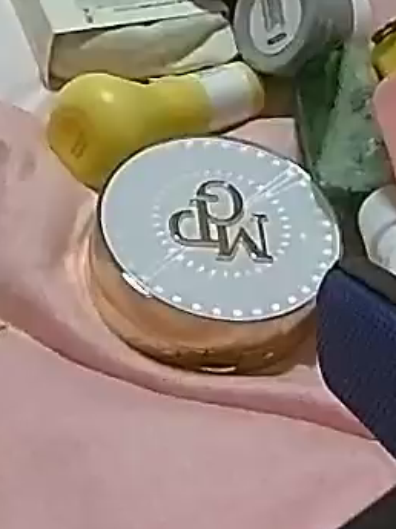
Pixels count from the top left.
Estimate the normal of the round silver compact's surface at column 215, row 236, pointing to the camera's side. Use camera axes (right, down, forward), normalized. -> x=0.19, y=-0.62, z=-0.76
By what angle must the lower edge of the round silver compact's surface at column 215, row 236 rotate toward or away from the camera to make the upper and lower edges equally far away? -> turn it away from the camera by 41°
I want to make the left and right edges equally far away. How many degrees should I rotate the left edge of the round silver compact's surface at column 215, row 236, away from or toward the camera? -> turn it away from the camera by 15°
